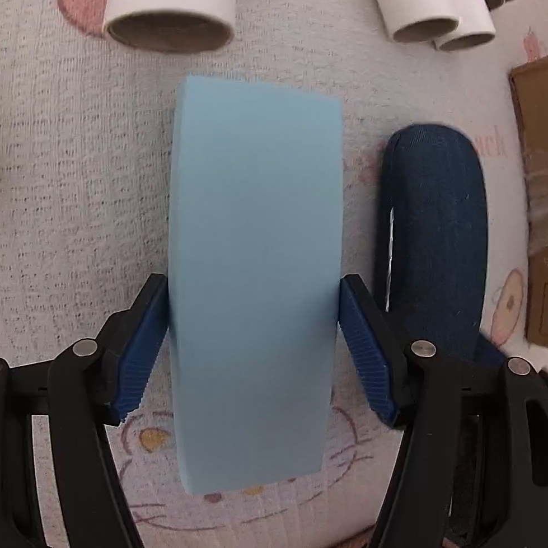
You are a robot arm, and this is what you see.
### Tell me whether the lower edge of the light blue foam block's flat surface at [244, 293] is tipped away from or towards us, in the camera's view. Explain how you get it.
Normal (right, down, forward): [0.32, 0.14, -0.94]
Result: Away from us

